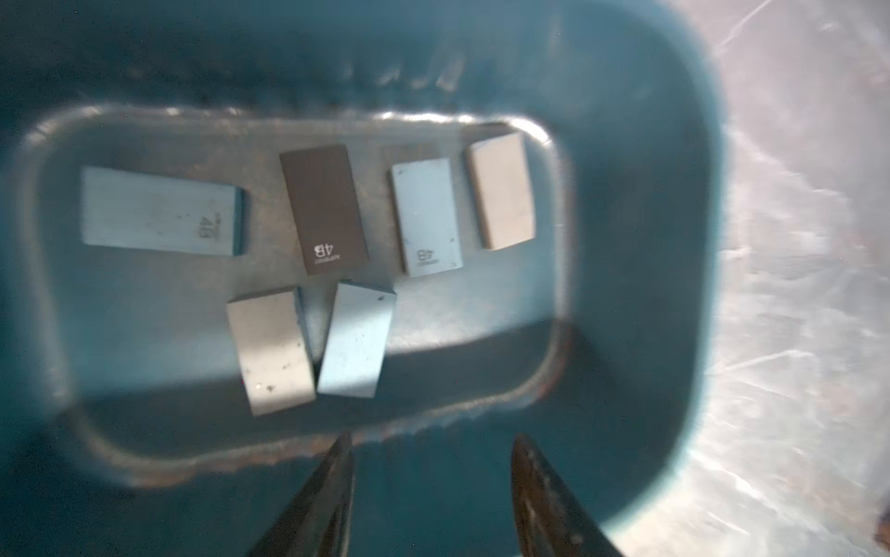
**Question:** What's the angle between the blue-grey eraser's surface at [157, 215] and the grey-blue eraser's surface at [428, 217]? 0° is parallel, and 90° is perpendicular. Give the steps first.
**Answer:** Normal (right, down, forward): [0.28, 0.17, -0.94]
Other normal: [0.27, 0.16, -0.95]
Result: 1°

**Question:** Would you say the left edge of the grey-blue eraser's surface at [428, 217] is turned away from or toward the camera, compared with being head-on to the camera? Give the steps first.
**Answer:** Normal (right, down, forward): [0.27, 0.16, -0.95]
Result: toward the camera

